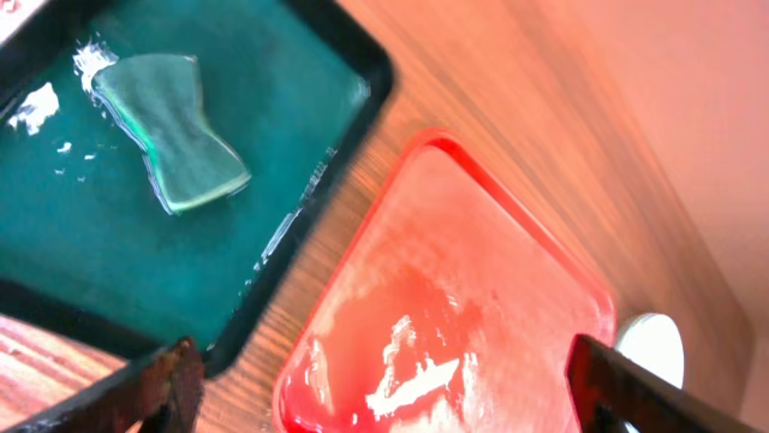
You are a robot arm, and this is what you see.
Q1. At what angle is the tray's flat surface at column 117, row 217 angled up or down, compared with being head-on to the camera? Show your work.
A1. Normal (right, down, forward): [0.52, 0.00, -0.85]
Result: 0 deg

